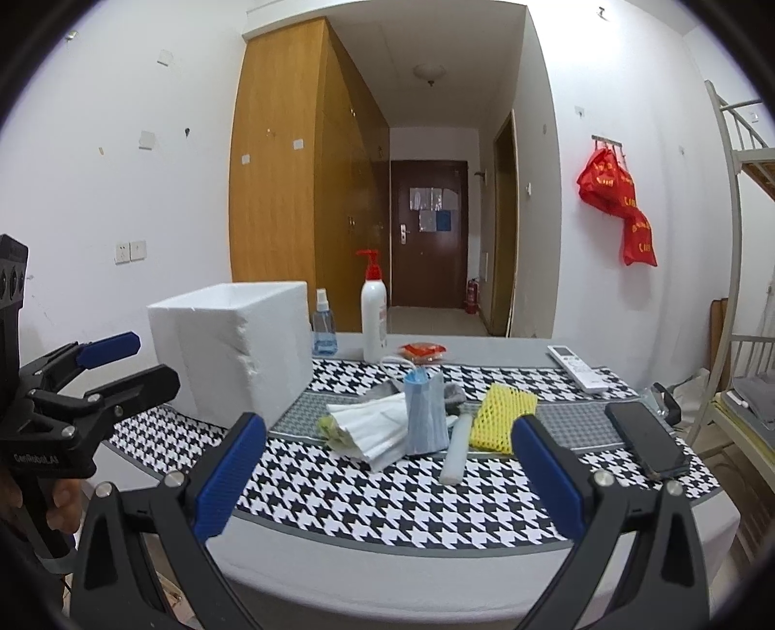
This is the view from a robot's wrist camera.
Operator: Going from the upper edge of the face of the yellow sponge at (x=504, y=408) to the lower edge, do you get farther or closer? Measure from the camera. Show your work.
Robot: Normal (right, down, forward): (-0.03, -0.87, -0.48)
Result: closer
